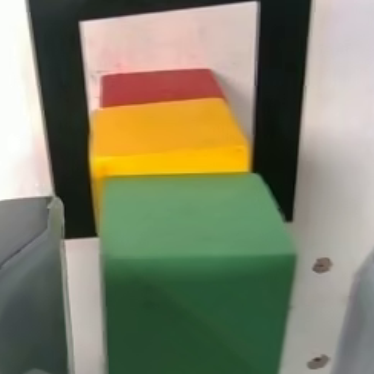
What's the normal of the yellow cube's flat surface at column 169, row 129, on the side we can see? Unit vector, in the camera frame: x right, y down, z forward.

(0.00, -0.89, -0.45)

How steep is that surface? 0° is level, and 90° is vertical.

89 degrees

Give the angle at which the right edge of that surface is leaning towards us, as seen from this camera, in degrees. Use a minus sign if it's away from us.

3

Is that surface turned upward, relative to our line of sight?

Yes

